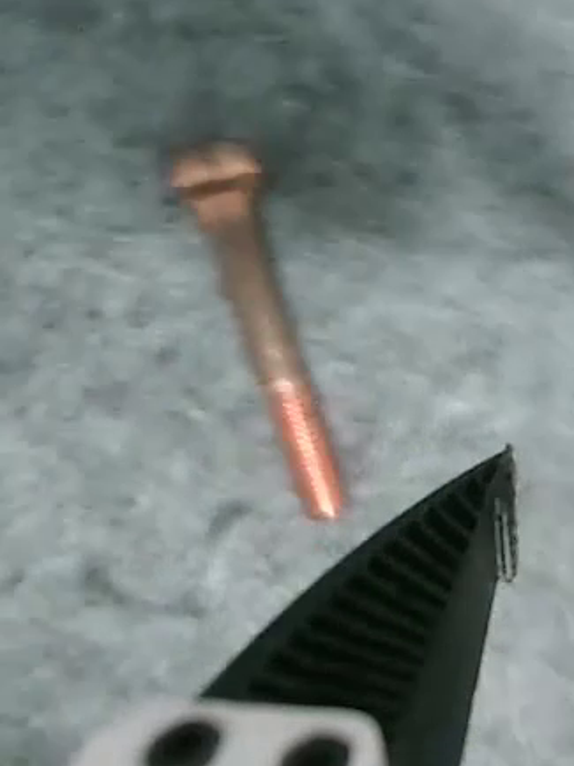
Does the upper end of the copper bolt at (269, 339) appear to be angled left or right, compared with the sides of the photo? left
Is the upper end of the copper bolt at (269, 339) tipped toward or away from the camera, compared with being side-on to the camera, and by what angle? 7 deg toward
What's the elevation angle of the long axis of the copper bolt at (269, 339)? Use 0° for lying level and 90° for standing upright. 5 deg
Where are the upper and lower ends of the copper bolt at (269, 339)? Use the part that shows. (202, 147) and (332, 518)
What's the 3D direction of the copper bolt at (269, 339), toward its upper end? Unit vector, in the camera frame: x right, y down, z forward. (-0.31, -0.93, -0.17)
